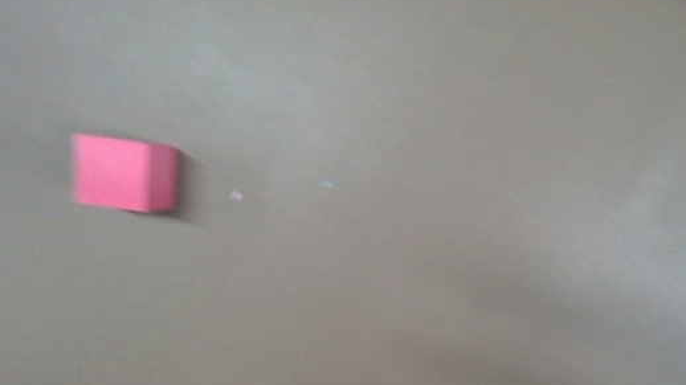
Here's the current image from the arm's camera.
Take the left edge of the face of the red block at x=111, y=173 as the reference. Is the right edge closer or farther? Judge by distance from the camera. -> Closer
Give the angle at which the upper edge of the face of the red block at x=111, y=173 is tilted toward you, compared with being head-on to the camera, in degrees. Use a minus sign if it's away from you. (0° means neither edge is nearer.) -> 1
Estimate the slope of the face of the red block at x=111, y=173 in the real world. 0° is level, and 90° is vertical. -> 0°
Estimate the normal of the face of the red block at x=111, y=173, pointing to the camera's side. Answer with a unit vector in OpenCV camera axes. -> (-0.09, 0.03, -1.00)
